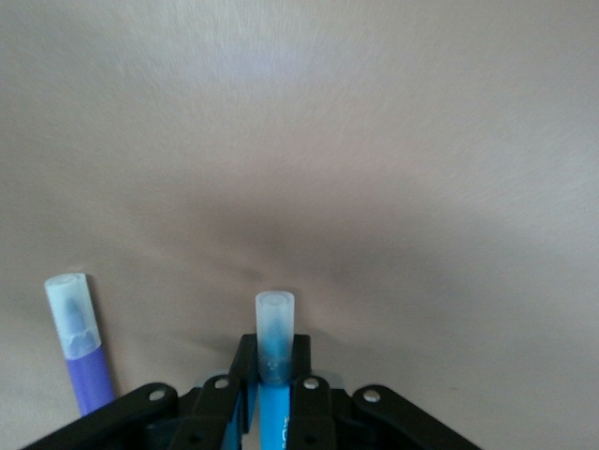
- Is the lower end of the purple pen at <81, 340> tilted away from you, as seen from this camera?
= yep
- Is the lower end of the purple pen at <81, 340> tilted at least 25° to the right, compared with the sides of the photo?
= nope
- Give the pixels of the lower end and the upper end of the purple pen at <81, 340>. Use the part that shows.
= <99, 408> and <63, 274>
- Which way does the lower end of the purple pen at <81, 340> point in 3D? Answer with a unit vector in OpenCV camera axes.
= x=0.13, y=0.97, z=0.19
